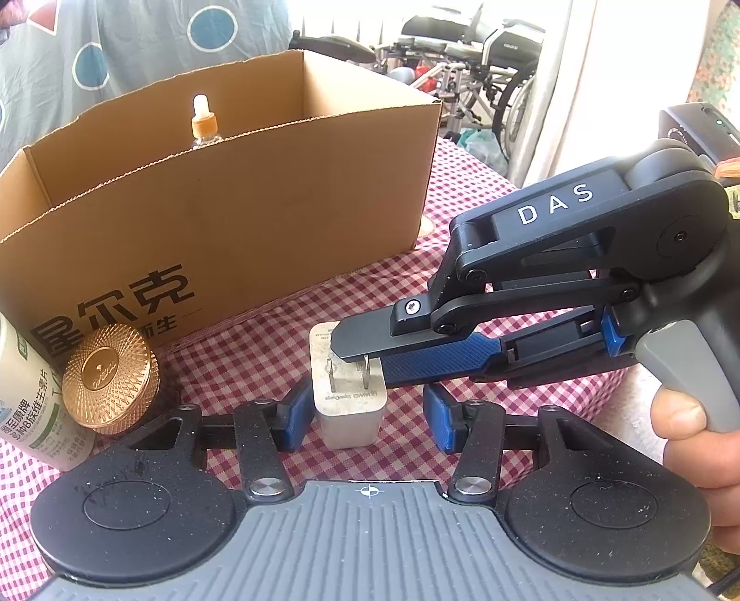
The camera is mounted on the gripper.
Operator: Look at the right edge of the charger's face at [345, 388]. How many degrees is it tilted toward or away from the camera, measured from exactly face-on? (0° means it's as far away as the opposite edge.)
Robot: 5 degrees toward
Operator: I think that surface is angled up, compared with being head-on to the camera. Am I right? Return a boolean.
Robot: true
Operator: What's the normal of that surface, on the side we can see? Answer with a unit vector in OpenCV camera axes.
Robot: [-0.02, -0.57, -0.82]
